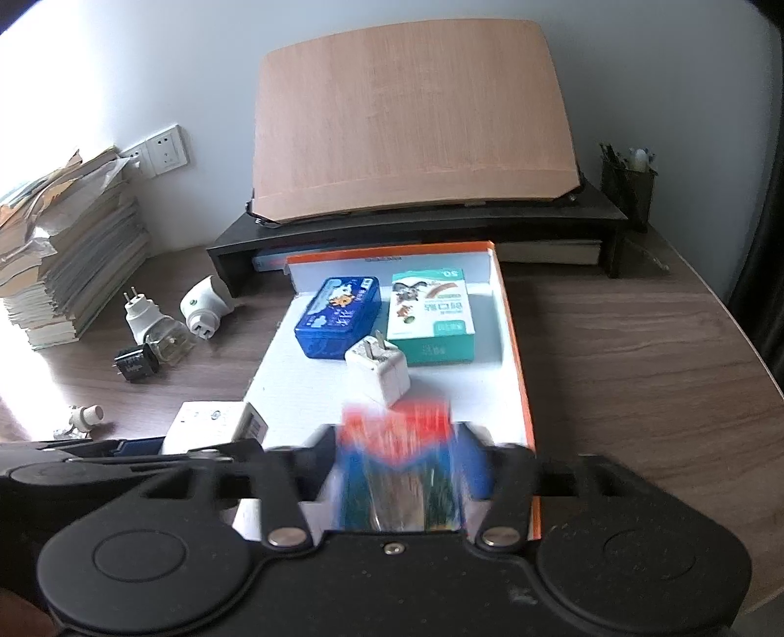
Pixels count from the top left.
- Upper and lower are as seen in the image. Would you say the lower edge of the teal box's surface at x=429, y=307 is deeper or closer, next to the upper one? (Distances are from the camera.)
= closer
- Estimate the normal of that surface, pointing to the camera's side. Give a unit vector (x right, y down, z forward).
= [-0.14, -0.77, -0.62]
